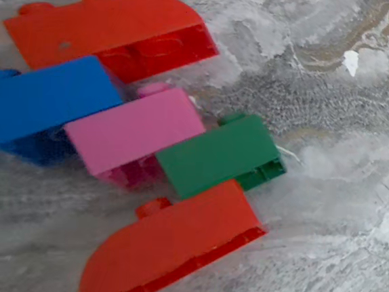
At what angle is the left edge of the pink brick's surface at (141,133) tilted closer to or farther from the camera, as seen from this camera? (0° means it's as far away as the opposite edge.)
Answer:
14° farther from the camera
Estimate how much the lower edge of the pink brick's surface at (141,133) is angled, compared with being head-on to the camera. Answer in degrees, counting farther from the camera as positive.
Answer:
-15
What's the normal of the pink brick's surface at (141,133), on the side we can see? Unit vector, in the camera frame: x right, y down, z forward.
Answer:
x=-0.19, y=-0.24, z=-0.95
